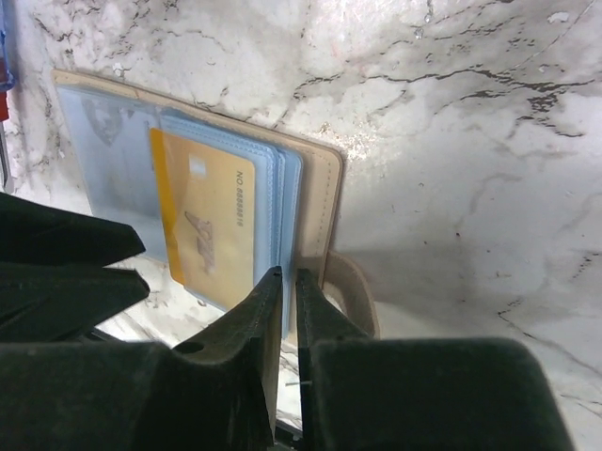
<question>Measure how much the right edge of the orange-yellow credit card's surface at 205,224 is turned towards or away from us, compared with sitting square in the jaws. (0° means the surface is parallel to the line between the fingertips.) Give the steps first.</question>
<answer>Normal (right, down, forward): [-0.52, 0.43, -0.74]
Line between the fingertips: [1.00, -0.02, -0.02]
Result: towards by 31°</answer>
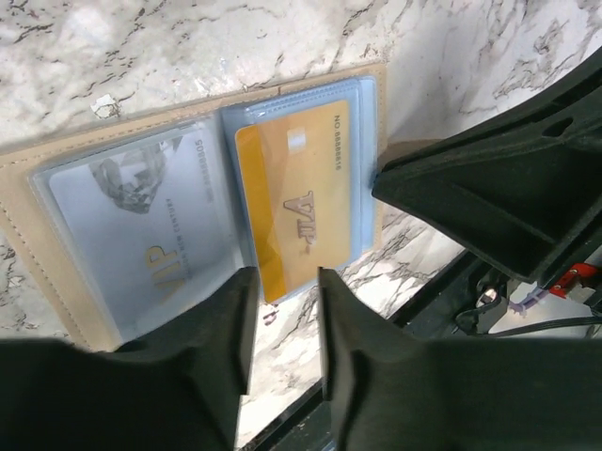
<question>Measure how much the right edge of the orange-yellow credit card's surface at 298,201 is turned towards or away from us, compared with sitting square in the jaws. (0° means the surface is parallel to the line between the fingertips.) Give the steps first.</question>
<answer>Normal (right, down, forward): [0.59, 0.38, -0.71]
Line between the fingertips: [1.00, 0.00, -0.01]
Result: away by 37°</answer>
